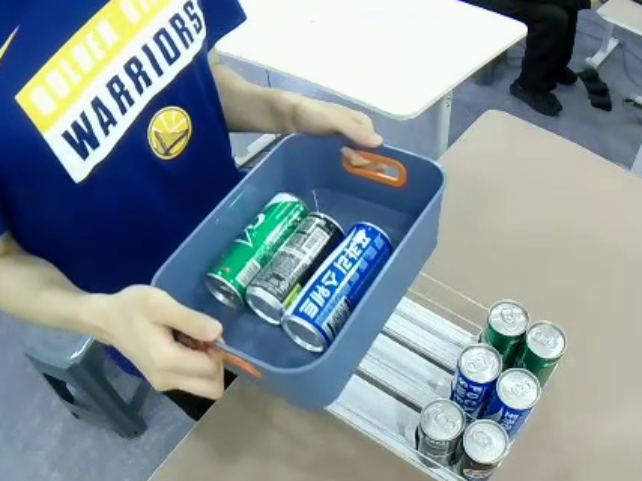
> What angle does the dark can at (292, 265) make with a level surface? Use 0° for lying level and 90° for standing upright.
0 degrees
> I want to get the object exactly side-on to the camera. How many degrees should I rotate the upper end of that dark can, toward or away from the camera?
turn it toward the camera by 26 degrees
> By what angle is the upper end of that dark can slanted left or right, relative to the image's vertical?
right by 40 degrees
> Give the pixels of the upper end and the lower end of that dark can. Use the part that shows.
(331, 218) and (253, 312)
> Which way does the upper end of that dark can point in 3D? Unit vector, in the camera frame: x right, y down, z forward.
[0.56, -0.67, 0.49]
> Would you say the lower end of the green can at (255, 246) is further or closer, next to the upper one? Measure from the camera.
closer
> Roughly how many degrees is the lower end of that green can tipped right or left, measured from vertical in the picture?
left by 40 degrees
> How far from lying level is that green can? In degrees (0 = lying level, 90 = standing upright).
4 degrees
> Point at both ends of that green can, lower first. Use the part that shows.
(214, 297) and (297, 197)
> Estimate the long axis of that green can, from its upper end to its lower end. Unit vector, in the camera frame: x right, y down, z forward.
[-0.56, 0.71, -0.43]
